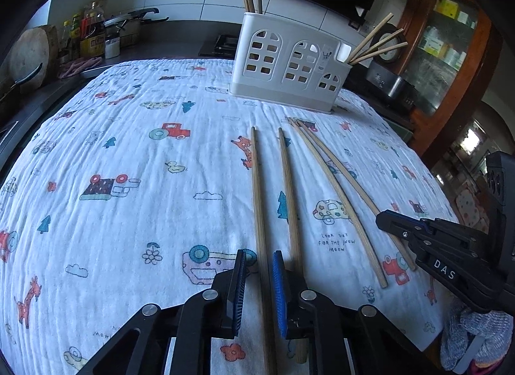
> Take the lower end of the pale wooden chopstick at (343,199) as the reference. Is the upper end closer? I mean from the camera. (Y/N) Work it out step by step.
Ends: upper (290,117); lower (385,287)
Axis, lower to upper (right, down, forward): x=-0.27, y=-0.76, z=0.59
Result: N
